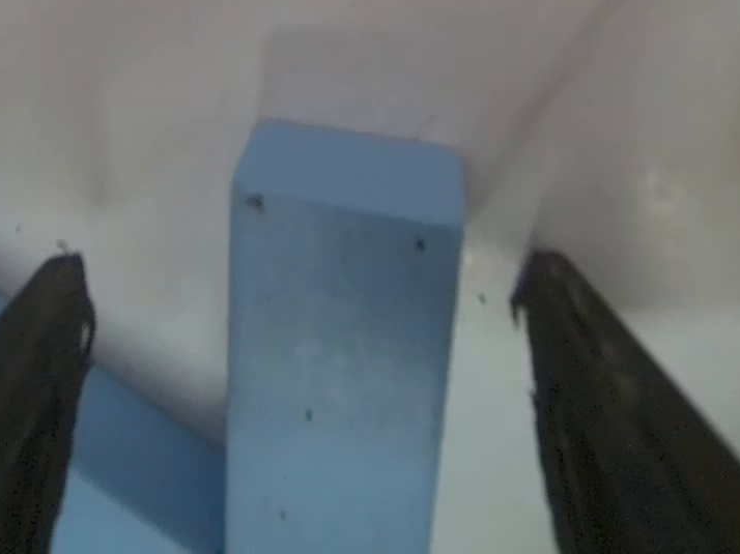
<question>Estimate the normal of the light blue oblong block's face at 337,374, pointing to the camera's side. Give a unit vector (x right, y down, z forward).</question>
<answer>x=-0.11, y=0.63, z=-0.77</answer>
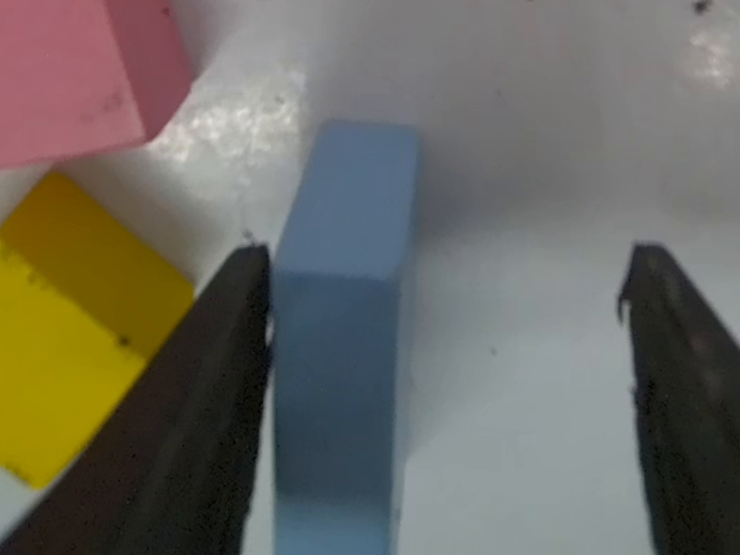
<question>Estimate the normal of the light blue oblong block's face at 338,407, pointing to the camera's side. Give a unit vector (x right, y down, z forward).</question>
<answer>x=-0.01, y=0.52, z=-0.85</answer>
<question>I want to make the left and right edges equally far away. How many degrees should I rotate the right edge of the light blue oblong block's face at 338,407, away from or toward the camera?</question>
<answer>Turn it away from the camera by 3 deg</answer>
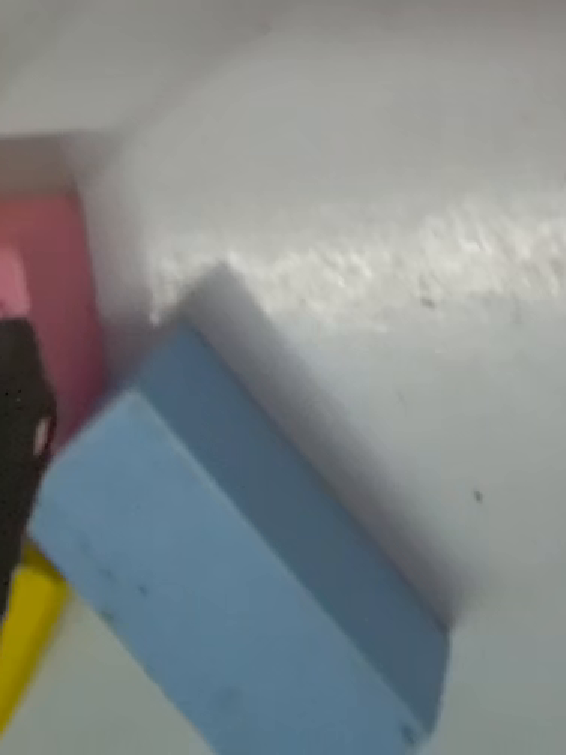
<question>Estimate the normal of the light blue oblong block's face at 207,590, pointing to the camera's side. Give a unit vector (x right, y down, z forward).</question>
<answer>x=-0.29, y=0.53, z=-0.80</answer>
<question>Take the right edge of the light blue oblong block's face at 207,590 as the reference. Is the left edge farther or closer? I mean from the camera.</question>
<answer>Farther</answer>
